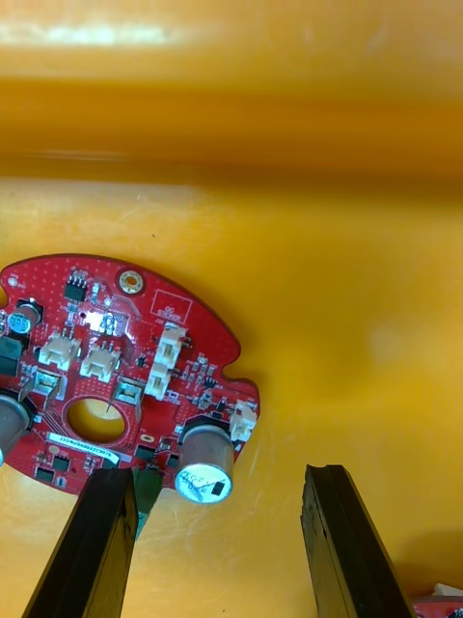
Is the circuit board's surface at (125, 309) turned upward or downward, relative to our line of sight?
downward
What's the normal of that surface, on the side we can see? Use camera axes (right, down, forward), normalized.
(0.00, 0.32, -0.95)
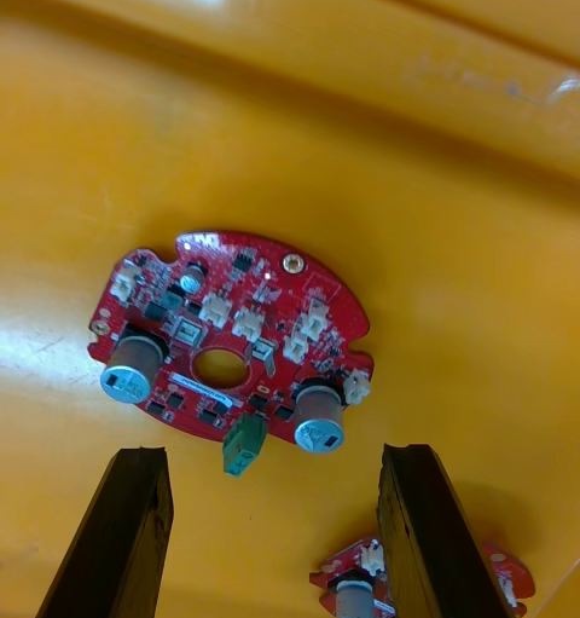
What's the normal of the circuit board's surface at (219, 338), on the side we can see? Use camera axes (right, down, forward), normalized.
(-0.03, 0.59, -0.80)
